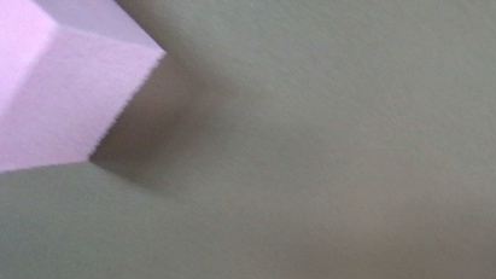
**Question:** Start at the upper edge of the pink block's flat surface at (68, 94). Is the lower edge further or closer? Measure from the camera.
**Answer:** Further.

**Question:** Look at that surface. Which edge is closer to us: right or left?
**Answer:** Left.

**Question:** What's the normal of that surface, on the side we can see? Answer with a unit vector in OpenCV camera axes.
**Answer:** x=0.69, y=0.69, z=-0.21

